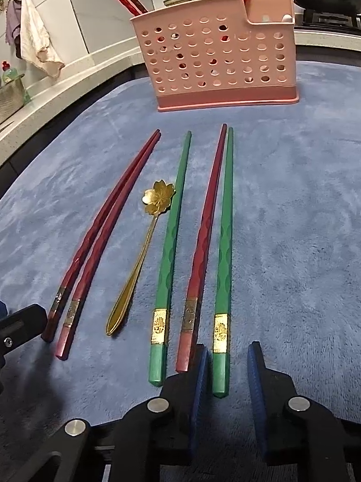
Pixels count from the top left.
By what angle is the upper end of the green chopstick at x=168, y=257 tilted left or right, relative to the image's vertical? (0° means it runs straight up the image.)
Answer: 8° right
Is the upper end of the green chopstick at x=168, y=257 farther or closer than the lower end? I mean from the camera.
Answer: Farther
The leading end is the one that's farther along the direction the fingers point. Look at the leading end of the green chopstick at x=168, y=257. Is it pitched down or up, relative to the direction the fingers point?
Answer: Up
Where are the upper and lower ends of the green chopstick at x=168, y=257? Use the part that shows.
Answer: x=190, y=131 and x=156, y=386
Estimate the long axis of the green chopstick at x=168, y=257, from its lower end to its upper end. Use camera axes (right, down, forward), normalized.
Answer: x=0.08, y=-0.74, z=0.66
